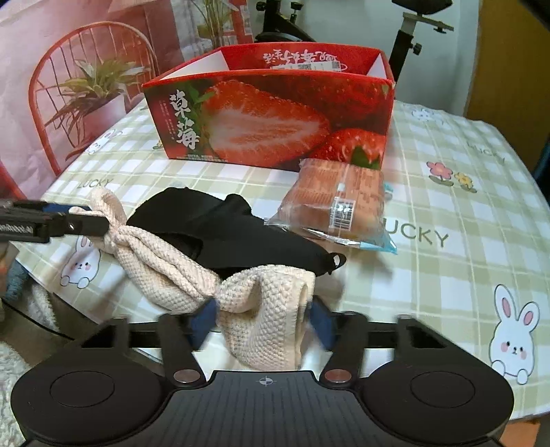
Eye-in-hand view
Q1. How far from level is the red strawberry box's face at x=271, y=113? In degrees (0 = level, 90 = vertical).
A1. 89 degrees

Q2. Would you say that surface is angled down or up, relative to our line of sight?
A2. down

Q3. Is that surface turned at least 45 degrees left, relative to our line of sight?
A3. no

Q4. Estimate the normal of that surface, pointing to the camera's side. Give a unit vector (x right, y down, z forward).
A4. (-0.33, 0.72, -0.61)

